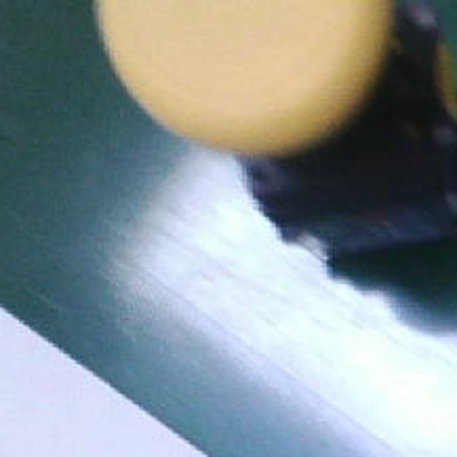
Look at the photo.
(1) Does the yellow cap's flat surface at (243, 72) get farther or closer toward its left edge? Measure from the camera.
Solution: Farther
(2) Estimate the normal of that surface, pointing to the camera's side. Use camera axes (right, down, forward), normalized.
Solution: [-0.29, -0.05, -0.96]
